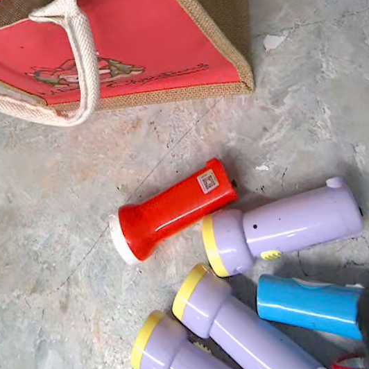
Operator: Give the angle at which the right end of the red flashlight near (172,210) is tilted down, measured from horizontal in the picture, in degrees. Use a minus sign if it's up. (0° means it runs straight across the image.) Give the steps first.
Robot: Ends: right (229,178); left (113,244)
Result: -30
